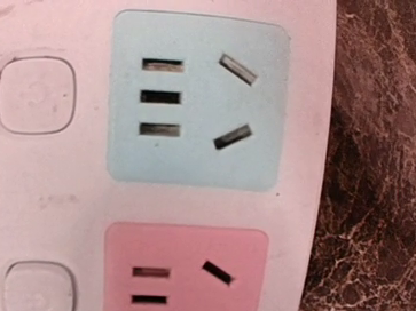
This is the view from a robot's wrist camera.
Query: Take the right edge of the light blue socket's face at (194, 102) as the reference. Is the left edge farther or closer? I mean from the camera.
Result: Closer.
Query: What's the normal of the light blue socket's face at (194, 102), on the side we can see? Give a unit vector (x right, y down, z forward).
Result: (0.19, 0.09, -0.98)
